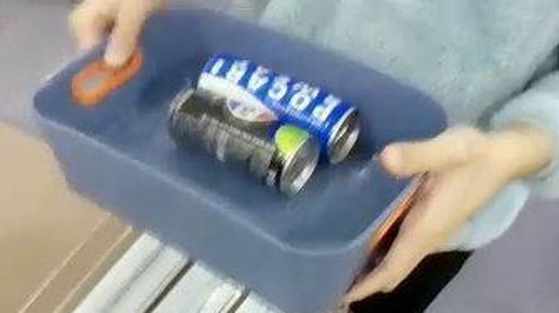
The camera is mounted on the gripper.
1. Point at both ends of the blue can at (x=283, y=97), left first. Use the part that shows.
(x=206, y=64) and (x=359, y=134)
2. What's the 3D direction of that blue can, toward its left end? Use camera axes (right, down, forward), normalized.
[-0.83, -0.43, 0.35]
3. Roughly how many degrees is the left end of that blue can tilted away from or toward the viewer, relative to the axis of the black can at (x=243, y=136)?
0 deg.
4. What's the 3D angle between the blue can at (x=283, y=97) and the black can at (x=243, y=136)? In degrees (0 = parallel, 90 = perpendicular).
2 deg.
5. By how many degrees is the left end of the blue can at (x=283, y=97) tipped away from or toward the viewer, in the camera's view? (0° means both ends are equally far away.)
Away from the viewer by 23 deg.
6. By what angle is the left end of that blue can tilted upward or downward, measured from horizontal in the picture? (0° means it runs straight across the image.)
Upward by 25 deg.
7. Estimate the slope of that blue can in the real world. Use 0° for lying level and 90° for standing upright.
1 deg.
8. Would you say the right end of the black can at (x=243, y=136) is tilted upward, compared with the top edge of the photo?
No.
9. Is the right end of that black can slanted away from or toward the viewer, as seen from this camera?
Toward the viewer.
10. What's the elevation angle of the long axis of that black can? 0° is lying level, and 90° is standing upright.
1 deg.
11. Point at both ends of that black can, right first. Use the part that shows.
(x=314, y=170) and (x=171, y=105)
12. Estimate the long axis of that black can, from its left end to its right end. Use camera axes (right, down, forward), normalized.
[0.84, 0.41, -0.36]
